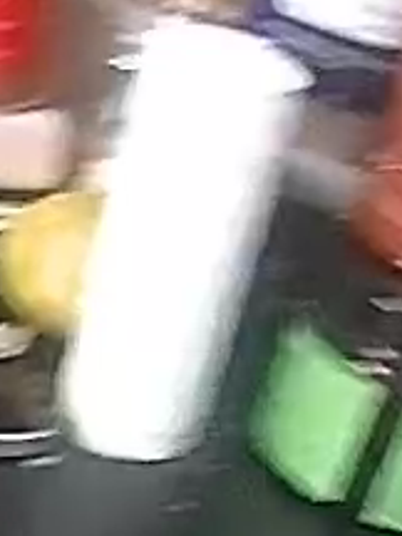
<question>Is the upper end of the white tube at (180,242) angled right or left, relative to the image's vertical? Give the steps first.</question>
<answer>Ends: upper (234,27); lower (120,461)
Result: Right</answer>
